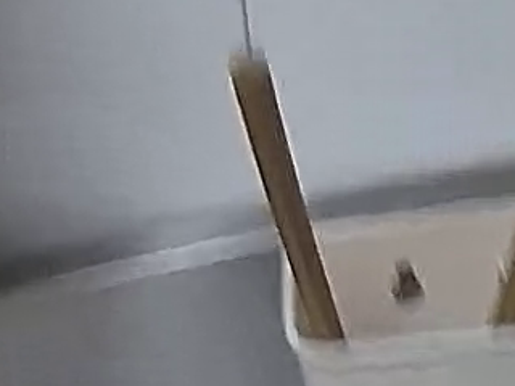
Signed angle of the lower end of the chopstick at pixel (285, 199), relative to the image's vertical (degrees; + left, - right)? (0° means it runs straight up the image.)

-17

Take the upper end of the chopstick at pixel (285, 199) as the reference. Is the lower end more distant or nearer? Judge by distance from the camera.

more distant

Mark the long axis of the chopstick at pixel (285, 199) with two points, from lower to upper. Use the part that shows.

(333, 344) and (244, 52)

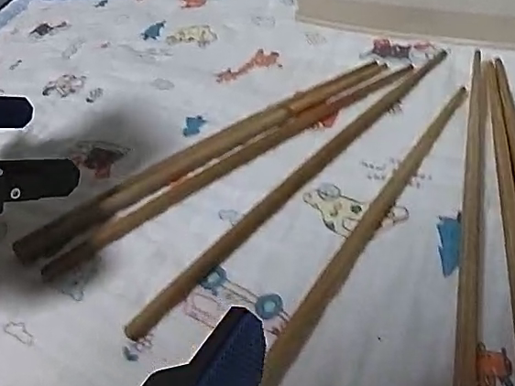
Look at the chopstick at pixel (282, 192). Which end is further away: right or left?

right

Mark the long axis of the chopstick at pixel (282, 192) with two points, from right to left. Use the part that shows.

(444, 53) and (129, 338)

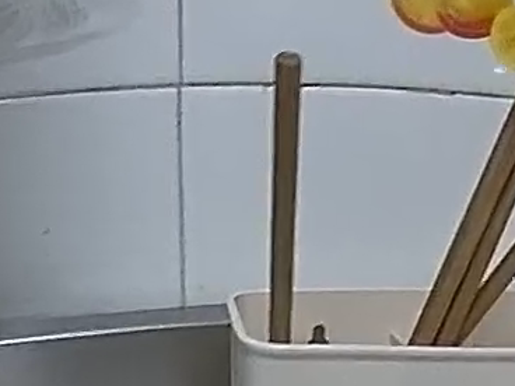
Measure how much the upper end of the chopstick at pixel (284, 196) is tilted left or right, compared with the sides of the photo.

2 degrees right

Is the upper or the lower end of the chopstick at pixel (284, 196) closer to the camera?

upper

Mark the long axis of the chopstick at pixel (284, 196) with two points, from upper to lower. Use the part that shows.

(287, 52) and (280, 342)

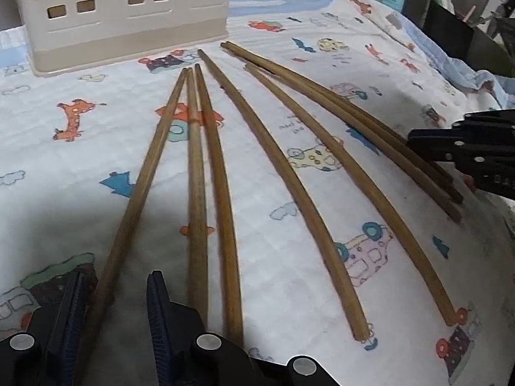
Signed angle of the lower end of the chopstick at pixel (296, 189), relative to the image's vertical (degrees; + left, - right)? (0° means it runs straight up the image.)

-29

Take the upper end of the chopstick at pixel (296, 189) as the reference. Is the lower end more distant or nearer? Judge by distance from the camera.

nearer

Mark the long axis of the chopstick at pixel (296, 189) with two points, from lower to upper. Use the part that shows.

(364, 341) and (201, 51)

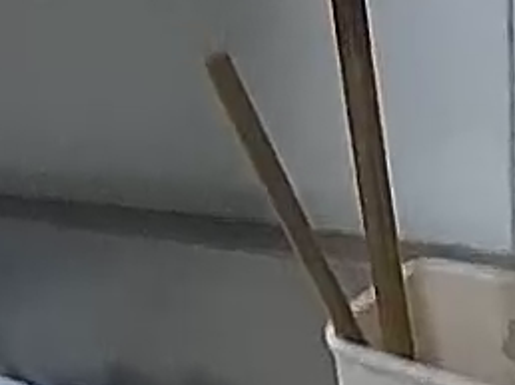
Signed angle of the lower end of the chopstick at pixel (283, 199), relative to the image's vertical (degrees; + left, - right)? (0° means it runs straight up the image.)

-26

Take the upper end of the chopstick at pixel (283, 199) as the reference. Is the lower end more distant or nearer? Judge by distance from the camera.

more distant

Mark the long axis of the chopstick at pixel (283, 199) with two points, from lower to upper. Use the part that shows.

(356, 345) and (212, 52)

